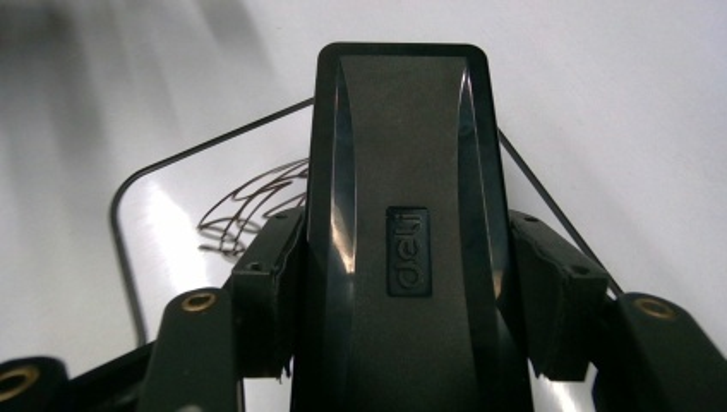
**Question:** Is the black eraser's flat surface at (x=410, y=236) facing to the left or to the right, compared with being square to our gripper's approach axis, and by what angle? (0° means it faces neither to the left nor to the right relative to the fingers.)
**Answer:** Left by 3°.

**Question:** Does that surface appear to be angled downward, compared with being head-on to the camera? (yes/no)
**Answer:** No.

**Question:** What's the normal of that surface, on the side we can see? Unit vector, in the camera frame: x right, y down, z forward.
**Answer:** (-0.03, -0.32, -0.95)

